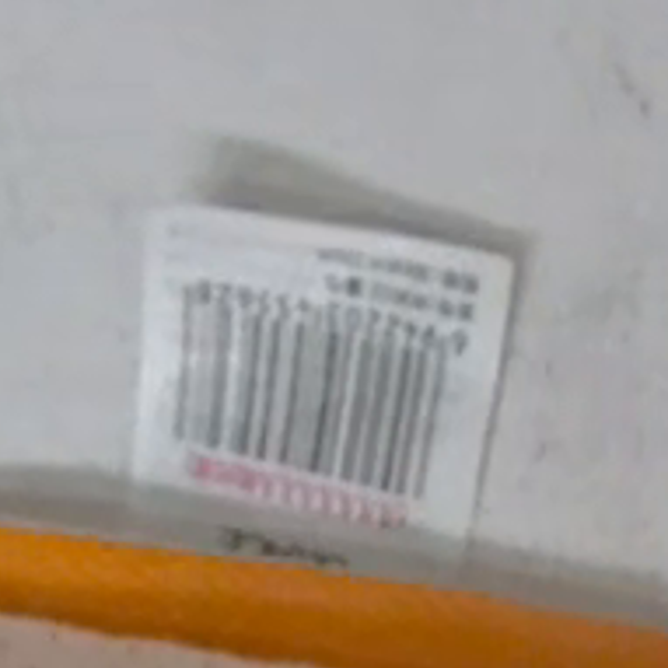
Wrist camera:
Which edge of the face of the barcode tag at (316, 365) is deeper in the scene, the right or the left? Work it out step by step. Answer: Normal (right, down, forward): (-0.37, -0.07, -0.93)
Result: The left edge
